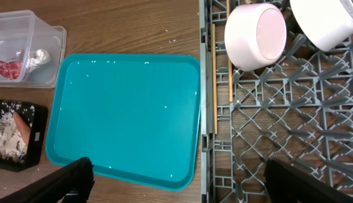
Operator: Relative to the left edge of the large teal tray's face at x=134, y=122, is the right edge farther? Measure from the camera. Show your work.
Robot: Normal (right, down, forward): [-0.27, -0.14, -0.95]
Result: No.
